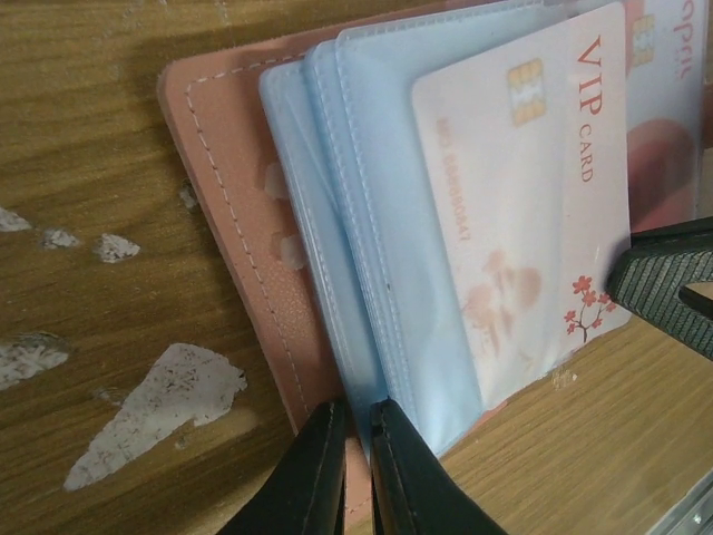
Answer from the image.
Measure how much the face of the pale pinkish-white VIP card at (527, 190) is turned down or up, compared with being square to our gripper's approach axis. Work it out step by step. Normal (right, down, forward): [0.47, 0.27, -0.84]
Fingers: [0.00, -0.42, 0.91]
Result: 6° up
